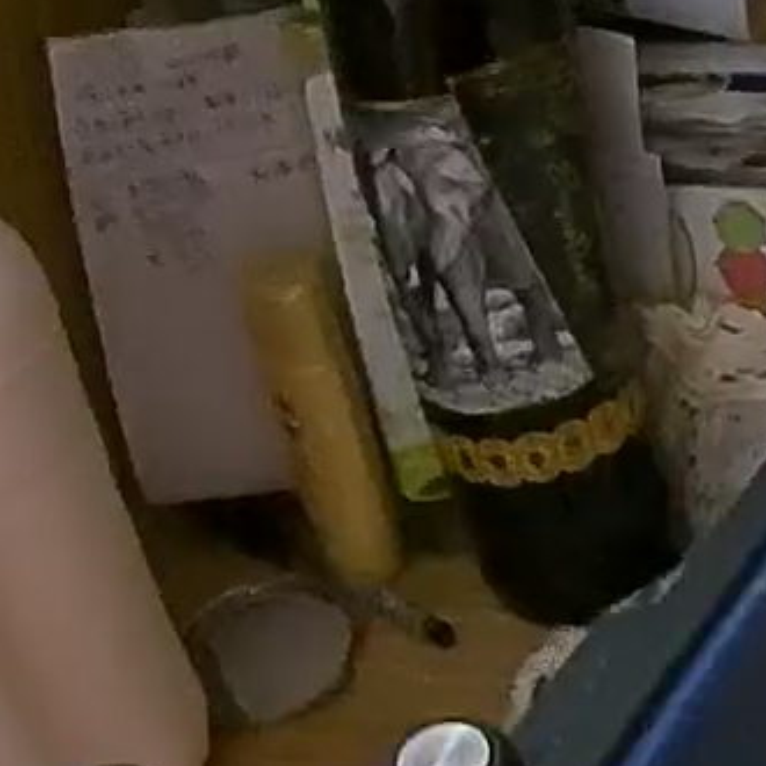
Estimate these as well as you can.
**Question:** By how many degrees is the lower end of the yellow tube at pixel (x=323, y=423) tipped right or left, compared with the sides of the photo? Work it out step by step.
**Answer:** Ends: lower (x=375, y=594); upper (x=281, y=250)
Result: 15 degrees right

